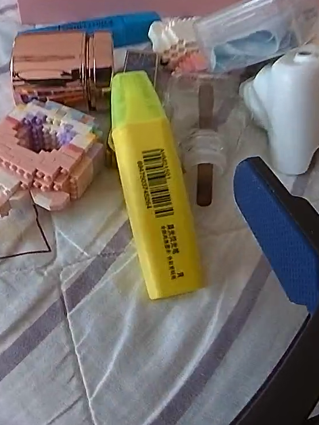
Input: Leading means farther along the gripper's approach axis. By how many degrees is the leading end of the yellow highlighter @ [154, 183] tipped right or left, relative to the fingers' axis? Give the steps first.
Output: Ends: upper [128, 69]; lower [176, 296]
Axis, lower to upper (right, down, forward): x=-0.21, y=-0.96, z=0.18
Fingers: x=-0.19, y=-0.64, z=0.74
Result: Left by 9 degrees
